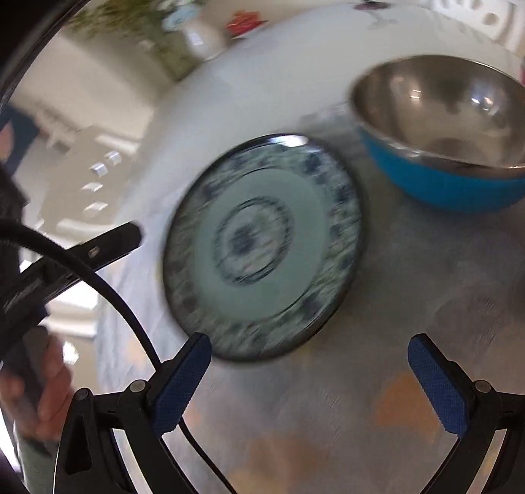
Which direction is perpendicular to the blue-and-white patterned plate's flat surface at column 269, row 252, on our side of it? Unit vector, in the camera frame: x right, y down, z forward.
(-0.50, -0.29, -0.82)
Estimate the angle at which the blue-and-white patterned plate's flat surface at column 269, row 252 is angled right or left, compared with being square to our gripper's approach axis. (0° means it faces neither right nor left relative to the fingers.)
left by 22°
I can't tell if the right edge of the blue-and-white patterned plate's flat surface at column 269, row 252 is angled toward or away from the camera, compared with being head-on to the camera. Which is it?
toward
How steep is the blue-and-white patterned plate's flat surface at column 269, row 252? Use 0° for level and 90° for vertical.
0°
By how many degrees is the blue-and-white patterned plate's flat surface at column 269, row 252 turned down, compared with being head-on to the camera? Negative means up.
-18
